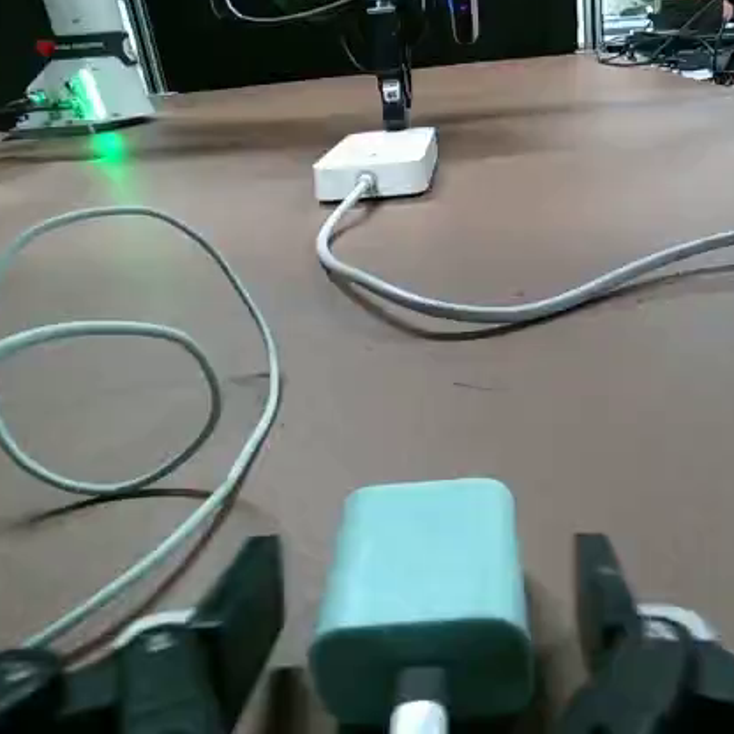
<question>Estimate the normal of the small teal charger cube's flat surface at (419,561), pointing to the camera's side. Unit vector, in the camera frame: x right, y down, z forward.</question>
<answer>[-0.15, -0.87, -0.47]</answer>
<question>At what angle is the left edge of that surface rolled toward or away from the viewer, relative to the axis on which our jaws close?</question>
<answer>4° away</answer>
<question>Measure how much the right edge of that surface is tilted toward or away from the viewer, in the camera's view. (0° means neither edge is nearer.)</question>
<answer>10° toward</answer>
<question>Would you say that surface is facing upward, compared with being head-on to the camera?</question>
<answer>yes</answer>
